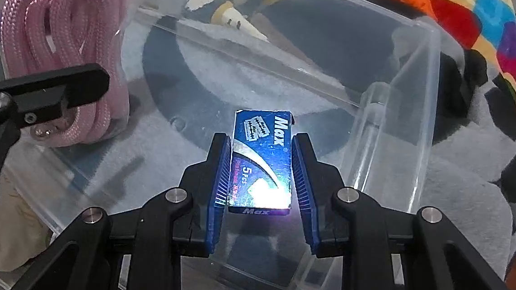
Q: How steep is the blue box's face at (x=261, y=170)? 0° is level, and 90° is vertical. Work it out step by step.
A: Normal (right, down, forward): x=0.02, y=-0.36, z=-0.93
Up: x=0.02, y=-0.31, z=-0.95
Result: 3 deg
